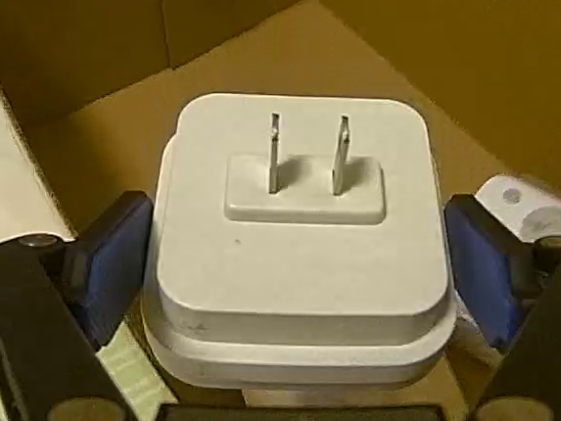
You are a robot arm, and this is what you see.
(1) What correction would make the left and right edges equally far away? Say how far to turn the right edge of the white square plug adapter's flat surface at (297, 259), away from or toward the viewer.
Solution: turn it toward the viewer by 2 degrees
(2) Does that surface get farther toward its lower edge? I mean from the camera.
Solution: no
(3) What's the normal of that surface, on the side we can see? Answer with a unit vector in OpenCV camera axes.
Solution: (0.02, -0.62, -0.79)
